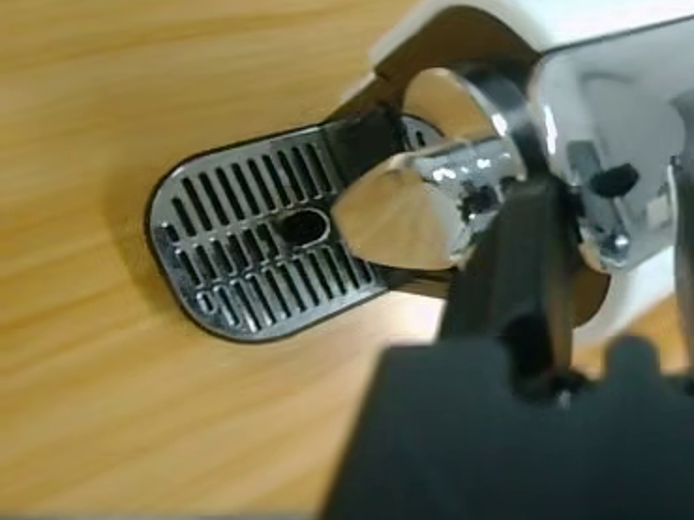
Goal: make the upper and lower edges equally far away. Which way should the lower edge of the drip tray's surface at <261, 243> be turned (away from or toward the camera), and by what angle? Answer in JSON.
{"turn": "toward", "degrees": 1}
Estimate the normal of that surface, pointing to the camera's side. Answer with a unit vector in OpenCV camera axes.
x=0.25, y=0.04, z=-0.97
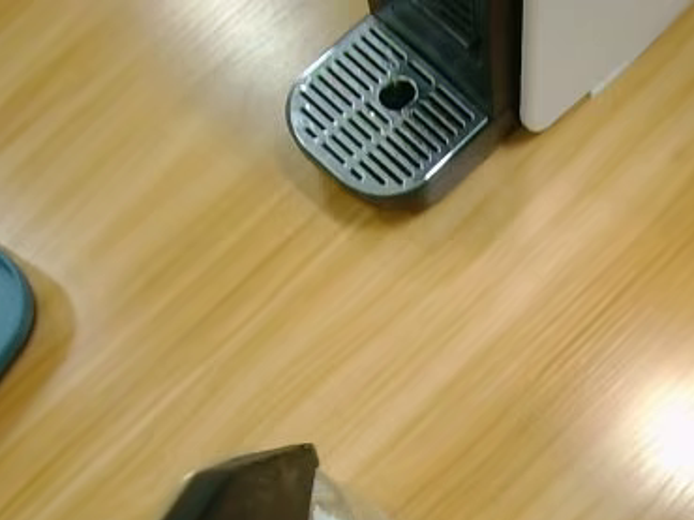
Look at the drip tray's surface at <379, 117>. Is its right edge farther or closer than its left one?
Closer.
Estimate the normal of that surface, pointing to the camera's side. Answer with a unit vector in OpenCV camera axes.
x=-0.24, y=-0.45, z=-0.86
